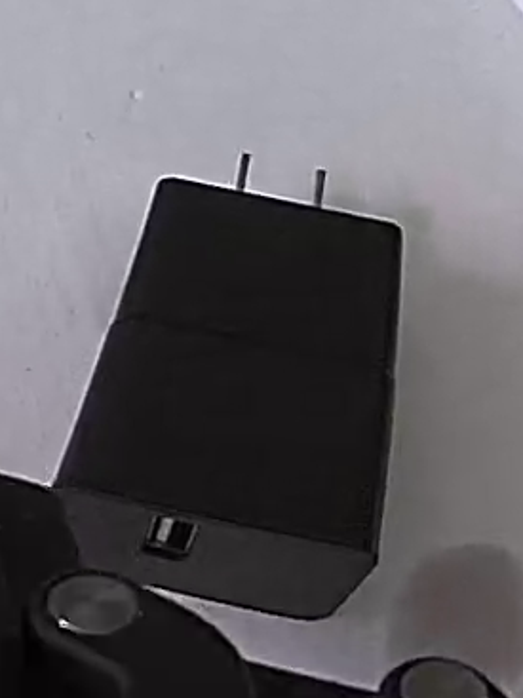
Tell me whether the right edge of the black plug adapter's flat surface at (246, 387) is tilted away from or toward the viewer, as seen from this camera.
Away from the viewer
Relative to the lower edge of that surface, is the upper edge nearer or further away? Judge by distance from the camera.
Further away
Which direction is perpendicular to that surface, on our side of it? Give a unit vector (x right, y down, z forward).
[0.18, -0.48, -0.86]
